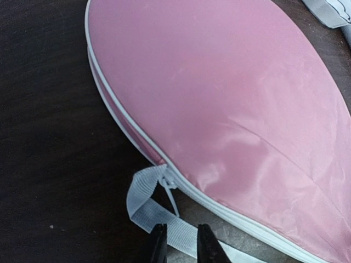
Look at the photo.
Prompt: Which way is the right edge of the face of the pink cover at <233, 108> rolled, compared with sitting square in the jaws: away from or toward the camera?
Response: away from the camera

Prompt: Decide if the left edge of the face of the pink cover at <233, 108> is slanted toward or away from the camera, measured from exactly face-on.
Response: toward the camera

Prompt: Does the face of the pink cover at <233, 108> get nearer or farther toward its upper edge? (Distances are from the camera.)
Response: farther

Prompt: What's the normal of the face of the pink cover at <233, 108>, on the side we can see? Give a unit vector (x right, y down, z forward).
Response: (0.24, -0.17, -0.95)

